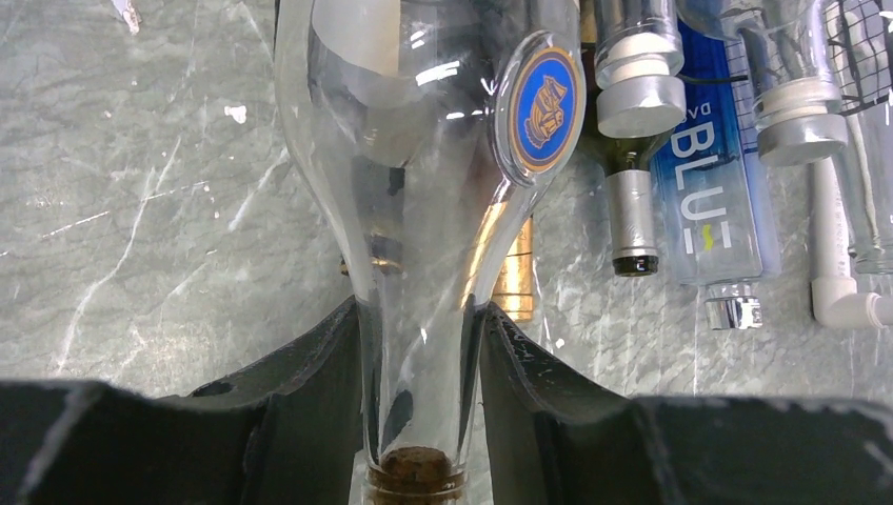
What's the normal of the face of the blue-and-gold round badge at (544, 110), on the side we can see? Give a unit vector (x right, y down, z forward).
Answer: [0.42, 0.16, -0.89]
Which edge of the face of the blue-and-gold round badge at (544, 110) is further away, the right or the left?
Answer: the right edge
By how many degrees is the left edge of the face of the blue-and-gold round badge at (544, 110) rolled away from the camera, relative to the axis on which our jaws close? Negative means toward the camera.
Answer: -25
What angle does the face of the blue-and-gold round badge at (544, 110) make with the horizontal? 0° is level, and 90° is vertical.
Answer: 18°
